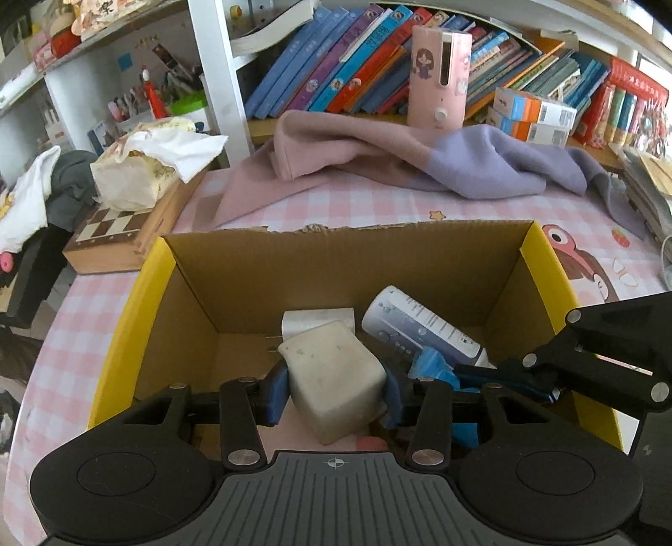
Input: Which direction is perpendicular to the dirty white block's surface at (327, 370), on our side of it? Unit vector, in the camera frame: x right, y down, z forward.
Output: (-0.14, -0.74, -0.66)
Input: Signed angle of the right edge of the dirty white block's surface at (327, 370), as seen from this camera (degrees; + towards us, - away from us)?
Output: 11
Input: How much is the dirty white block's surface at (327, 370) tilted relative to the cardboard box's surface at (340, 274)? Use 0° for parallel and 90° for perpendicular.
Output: 86°
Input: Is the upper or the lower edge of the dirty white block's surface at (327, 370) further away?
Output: upper
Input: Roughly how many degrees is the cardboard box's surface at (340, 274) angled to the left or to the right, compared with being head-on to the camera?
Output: 2° left
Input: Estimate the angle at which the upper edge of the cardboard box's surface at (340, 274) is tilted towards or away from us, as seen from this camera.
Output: 46° towards
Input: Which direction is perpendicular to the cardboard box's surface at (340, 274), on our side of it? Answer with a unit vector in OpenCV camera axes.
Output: (-0.03, 0.72, -0.70)
